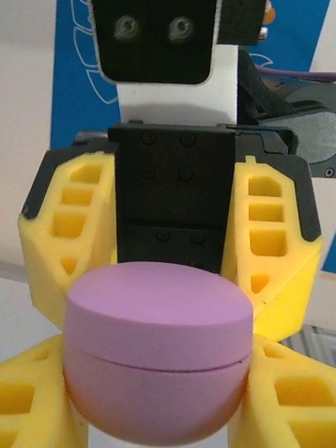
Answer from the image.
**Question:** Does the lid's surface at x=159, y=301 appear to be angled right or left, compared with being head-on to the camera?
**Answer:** Right.

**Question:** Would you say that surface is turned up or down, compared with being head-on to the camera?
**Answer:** Up.

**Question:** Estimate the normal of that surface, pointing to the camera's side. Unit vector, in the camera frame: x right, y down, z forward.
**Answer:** x=0.08, y=-0.98, z=-0.18

